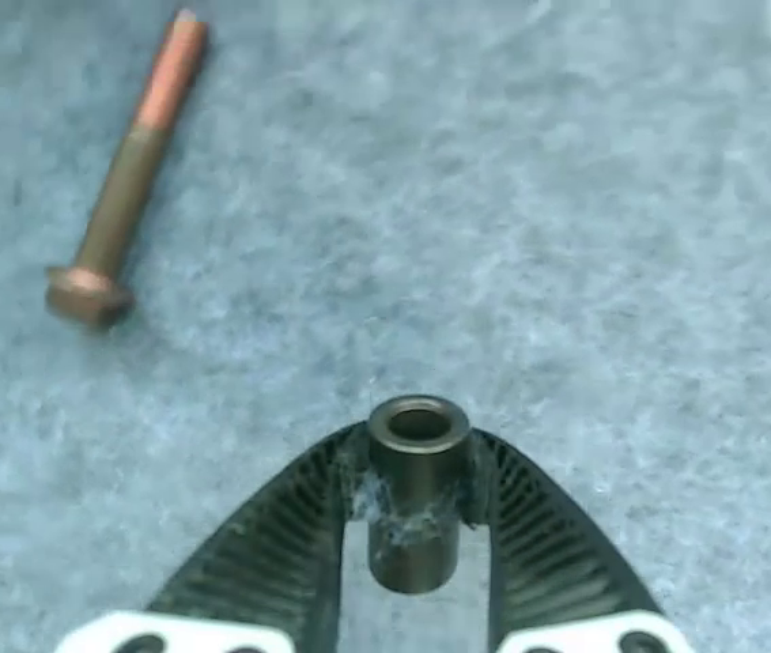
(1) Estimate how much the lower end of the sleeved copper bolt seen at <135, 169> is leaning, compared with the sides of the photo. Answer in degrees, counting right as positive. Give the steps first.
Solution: Ends: lower <76, 322>; upper <195, 14>
Result: -21
